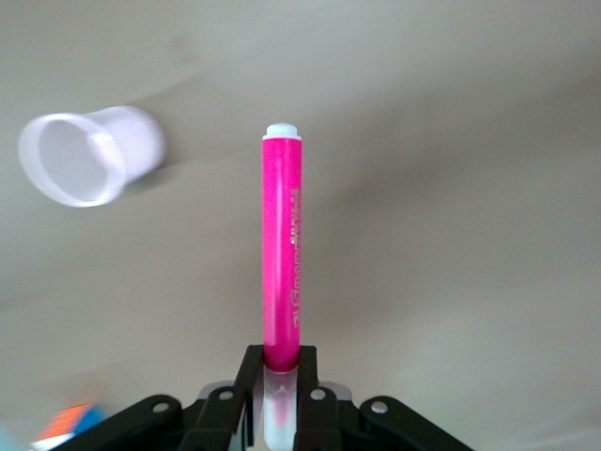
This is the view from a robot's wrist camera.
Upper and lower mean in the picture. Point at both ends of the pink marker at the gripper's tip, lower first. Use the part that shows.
[280, 371] and [282, 123]
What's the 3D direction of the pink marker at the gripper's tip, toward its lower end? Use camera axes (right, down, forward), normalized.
(-0.02, 0.99, 0.12)
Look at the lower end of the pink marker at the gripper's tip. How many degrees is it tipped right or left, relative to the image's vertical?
1 deg left
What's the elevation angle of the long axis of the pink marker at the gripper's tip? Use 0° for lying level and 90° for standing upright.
20 deg
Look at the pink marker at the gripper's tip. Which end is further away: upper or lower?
the lower end
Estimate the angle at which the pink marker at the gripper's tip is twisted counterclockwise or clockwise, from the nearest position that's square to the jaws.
2 deg clockwise
